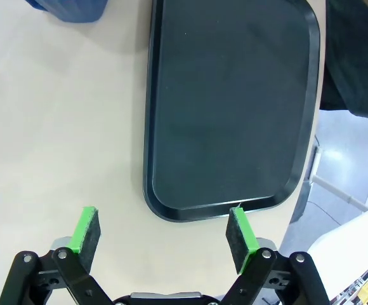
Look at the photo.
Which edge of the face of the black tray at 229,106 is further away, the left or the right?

The right edge

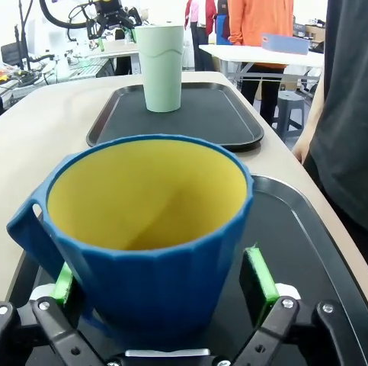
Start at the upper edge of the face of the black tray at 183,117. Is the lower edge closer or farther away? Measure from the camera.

Closer

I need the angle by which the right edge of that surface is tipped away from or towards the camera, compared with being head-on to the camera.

3 deg towards the camera

